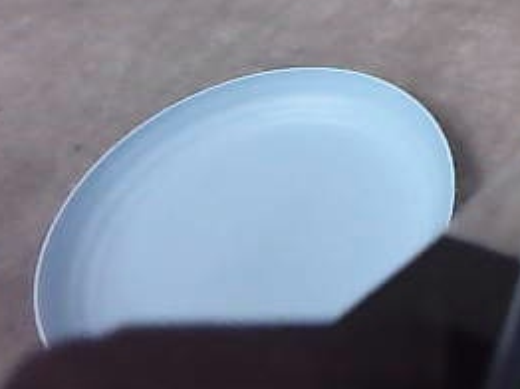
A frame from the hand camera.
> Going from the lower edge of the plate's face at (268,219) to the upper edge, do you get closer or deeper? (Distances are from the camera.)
Deeper
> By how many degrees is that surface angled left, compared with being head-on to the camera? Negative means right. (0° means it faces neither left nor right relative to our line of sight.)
20
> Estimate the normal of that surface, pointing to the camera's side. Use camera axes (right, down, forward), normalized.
x=-0.28, y=-0.60, z=-0.75
